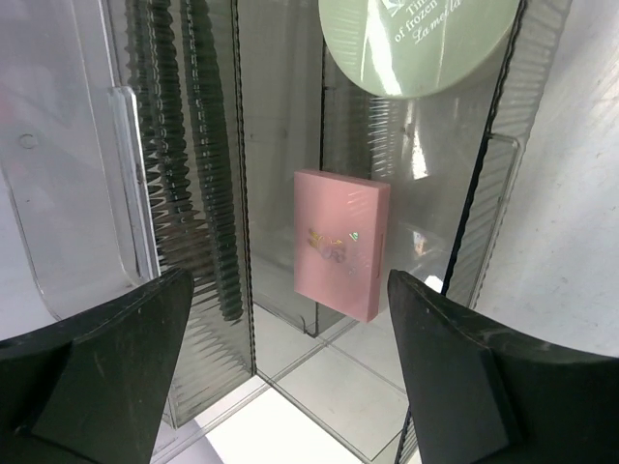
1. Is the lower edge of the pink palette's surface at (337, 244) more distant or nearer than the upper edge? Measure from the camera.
More distant.
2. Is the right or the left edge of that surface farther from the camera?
The left edge.
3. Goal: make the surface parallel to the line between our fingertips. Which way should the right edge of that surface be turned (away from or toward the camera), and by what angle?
Turn it 42 degrees away from the camera.
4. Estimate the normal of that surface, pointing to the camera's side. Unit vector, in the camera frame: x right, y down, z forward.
x=-0.66, y=0.28, z=-0.70
